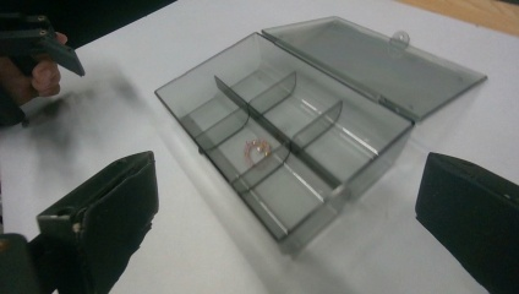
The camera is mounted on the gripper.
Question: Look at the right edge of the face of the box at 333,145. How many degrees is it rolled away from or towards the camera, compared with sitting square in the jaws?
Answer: towards the camera by 9 degrees

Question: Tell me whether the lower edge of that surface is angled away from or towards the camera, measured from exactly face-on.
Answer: towards the camera

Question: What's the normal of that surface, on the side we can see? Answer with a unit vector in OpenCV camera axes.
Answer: (-0.15, -0.58, -0.80)

